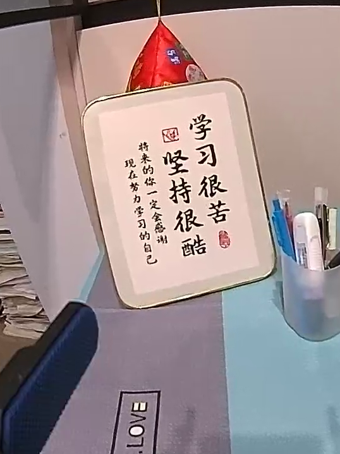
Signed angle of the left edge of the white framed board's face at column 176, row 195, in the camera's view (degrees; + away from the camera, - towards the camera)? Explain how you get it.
Normal (right, down, forward): [0.06, 0.08, -1.00]
Result: -4
